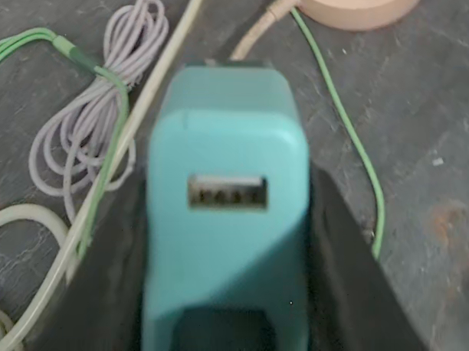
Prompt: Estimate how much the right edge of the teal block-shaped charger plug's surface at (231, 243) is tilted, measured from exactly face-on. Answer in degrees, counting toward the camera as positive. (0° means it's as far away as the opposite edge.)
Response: -2

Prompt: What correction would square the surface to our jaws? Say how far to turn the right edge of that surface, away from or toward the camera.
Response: turn it 1° toward the camera

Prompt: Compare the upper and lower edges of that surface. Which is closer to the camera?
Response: upper

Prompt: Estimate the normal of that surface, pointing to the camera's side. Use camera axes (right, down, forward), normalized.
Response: x=0.03, y=0.36, z=-0.93

